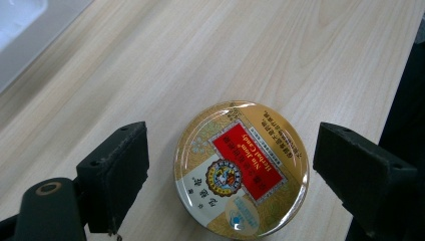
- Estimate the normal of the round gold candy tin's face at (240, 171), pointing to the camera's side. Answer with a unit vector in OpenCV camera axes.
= x=0.05, y=-0.29, z=-0.96
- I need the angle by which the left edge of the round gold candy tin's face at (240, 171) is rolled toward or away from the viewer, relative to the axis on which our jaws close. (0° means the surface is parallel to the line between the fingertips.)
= 3 degrees toward
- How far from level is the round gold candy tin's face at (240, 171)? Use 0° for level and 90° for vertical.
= 1 degree
